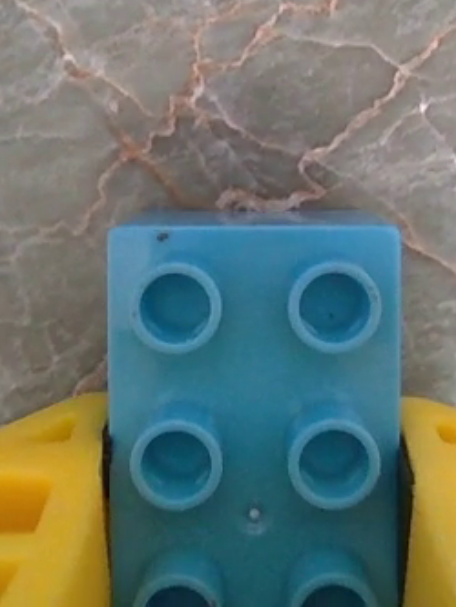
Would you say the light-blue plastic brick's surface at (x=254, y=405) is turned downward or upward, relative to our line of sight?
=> down
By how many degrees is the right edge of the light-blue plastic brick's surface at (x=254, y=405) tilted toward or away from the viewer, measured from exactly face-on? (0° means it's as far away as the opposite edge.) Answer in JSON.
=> {"direction": "away", "degrees": 2}
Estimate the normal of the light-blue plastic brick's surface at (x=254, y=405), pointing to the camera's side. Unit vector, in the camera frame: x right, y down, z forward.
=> (0.00, 0.20, -0.98)
